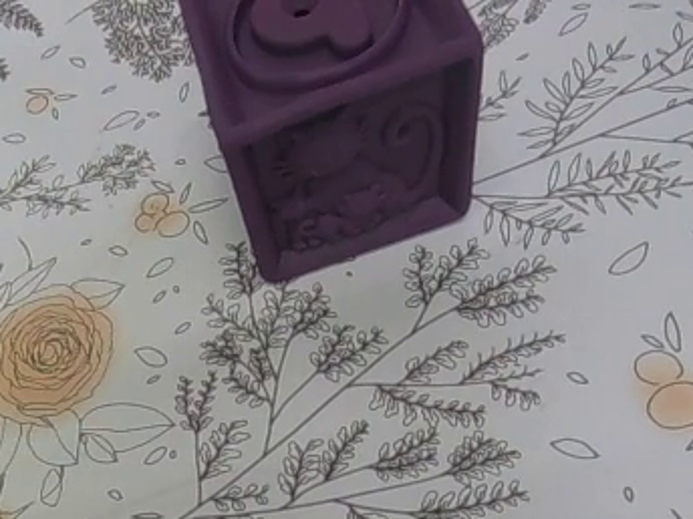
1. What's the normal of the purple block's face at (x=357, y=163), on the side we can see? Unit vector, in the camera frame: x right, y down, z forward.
(0.30, 0.76, -0.58)
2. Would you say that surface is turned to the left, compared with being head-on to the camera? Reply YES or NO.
NO
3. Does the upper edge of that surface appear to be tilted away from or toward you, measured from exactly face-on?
Toward.
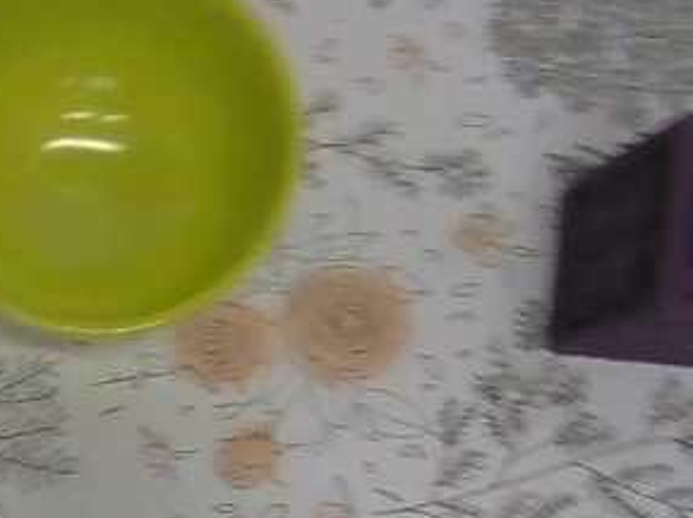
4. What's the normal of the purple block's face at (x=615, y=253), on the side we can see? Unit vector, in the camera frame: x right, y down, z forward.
(-0.94, -0.15, -0.30)
